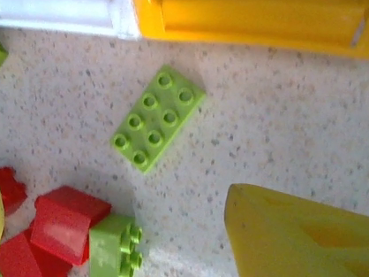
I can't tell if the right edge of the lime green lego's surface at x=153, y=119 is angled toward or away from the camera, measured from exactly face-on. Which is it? Toward
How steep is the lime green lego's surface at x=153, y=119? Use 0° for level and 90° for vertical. 1 degree
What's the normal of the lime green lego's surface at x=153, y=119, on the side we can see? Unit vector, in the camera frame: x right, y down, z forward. (-0.21, 0.09, -0.97)
